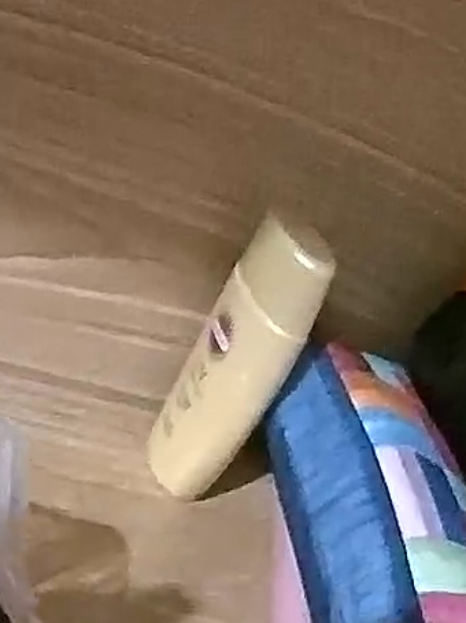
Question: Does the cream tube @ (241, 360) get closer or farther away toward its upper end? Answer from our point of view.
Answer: closer

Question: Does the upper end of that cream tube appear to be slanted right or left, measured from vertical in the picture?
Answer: right

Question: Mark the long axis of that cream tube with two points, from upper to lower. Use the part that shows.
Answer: (305, 226) and (166, 489)

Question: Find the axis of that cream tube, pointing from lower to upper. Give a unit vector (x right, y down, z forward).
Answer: x=0.43, y=-0.80, z=-0.41

